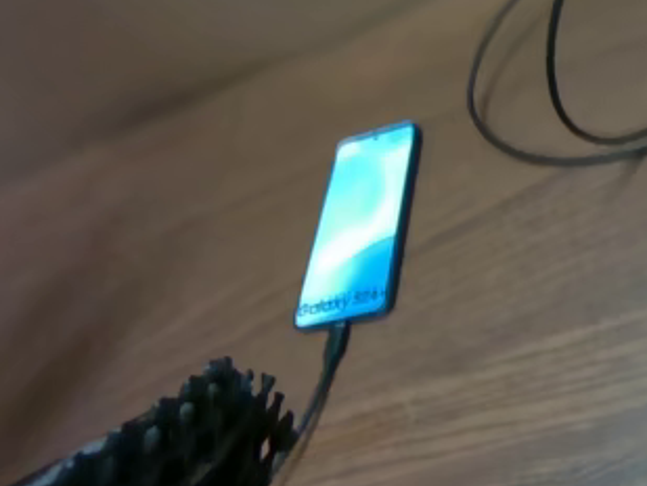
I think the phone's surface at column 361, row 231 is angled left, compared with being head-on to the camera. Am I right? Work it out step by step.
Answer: Normal (right, down, forward): x=-0.63, y=-0.47, z=-0.61
Result: yes
